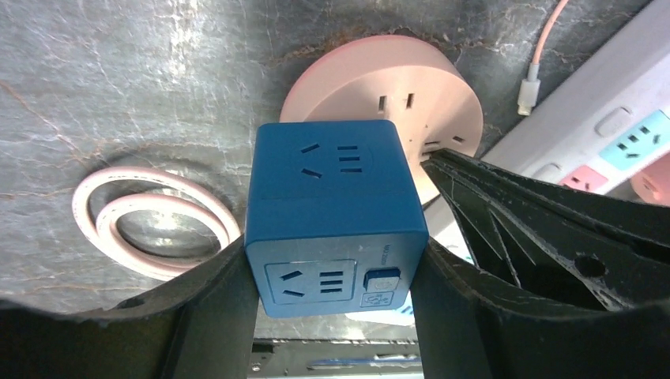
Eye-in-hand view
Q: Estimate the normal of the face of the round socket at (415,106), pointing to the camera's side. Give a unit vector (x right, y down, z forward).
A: (0.19, 0.71, -0.68)
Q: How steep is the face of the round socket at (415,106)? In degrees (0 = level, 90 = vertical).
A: 4 degrees
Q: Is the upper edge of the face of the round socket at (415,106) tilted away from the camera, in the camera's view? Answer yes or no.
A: no
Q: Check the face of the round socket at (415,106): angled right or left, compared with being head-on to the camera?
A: right
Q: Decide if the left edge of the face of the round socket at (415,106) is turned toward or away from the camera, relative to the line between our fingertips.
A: toward the camera
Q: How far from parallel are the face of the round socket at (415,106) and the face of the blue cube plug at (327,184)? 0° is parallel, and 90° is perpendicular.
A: 88 degrees
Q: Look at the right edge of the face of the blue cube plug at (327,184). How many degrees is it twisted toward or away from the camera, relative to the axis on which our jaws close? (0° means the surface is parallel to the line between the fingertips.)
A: 2 degrees away from the camera
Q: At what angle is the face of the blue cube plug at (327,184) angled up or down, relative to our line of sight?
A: 43 degrees up
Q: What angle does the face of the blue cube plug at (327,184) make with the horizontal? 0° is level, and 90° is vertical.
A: 87 degrees
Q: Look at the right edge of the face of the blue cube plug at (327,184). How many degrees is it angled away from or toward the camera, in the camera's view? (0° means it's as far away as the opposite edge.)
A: 0 degrees
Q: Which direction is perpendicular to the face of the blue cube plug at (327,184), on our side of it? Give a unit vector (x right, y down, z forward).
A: (0.02, -0.67, -0.75)
